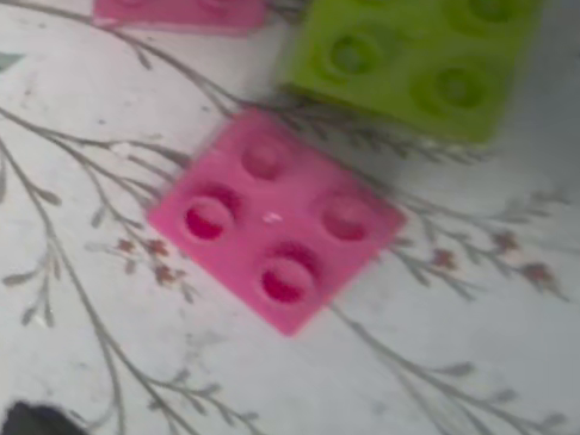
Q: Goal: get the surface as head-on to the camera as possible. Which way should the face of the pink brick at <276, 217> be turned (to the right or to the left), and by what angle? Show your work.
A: Normal (right, down, forward): x=0.15, y=0.05, z=-0.99
Result: Turn it 8 degrees left
